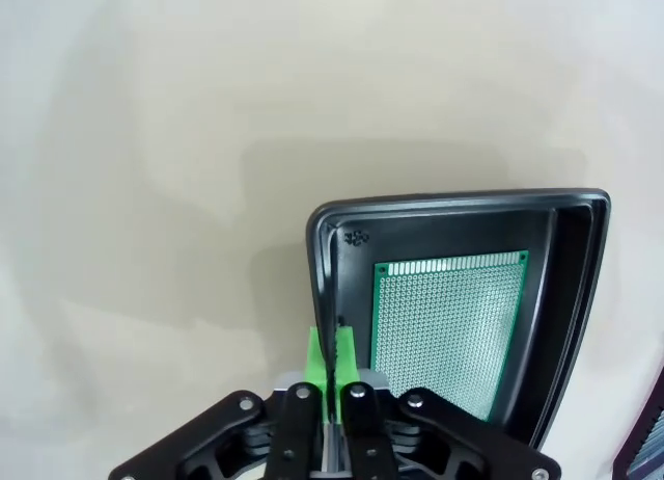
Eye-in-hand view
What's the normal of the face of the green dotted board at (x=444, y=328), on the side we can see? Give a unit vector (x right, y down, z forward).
x=0.10, y=0.32, z=-0.94

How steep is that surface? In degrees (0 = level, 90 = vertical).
3°.

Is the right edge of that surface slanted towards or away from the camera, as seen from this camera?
Away from the camera.

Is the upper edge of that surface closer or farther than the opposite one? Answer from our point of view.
Closer.

